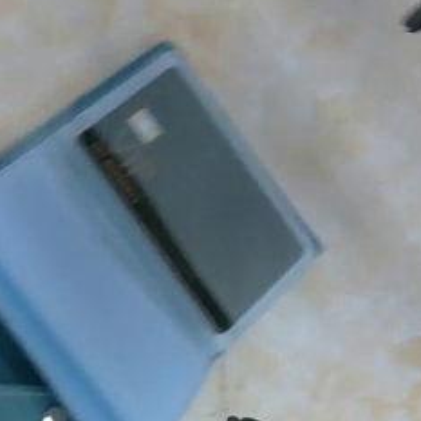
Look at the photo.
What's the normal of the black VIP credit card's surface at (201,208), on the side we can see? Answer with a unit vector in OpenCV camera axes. x=0.58, y=-0.30, z=-0.76
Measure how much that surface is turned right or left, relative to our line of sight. 37 deg right.
